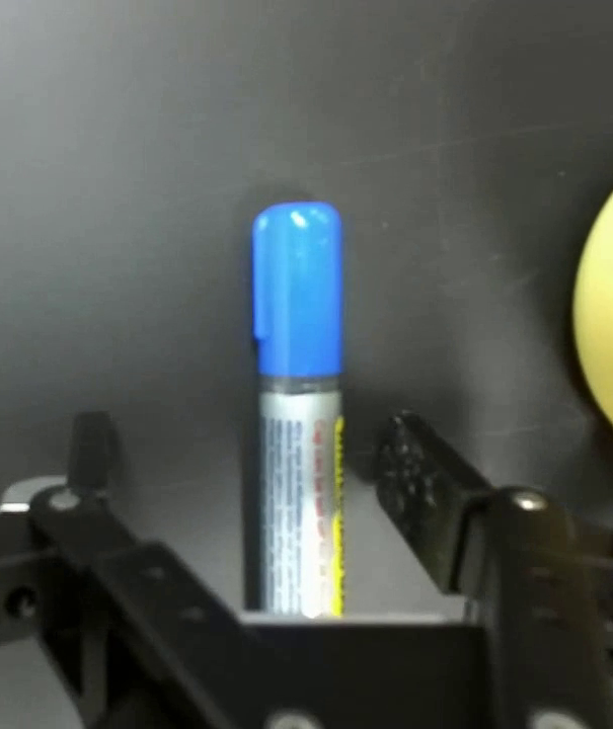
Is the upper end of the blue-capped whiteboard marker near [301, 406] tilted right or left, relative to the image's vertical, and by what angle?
0°
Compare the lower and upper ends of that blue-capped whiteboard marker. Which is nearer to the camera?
Upper
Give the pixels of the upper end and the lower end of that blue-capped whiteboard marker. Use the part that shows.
[301, 202] and [302, 615]
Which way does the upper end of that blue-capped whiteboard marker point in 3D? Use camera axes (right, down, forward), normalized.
x=0.00, y=-1.00, z=-0.08
